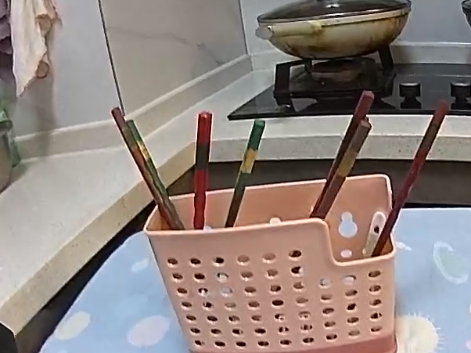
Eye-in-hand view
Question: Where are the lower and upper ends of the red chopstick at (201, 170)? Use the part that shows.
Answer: (198, 230) and (205, 111)

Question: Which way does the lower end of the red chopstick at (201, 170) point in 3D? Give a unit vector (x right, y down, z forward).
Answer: (-0.08, 0.85, 0.53)

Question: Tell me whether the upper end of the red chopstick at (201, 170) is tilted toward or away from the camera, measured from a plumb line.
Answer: toward the camera

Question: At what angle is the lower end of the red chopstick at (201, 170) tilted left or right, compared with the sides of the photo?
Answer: left by 3°

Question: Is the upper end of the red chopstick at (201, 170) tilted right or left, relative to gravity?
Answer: right

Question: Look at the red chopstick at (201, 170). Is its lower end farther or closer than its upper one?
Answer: farther

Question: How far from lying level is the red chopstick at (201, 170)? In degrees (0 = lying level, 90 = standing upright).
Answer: 72°

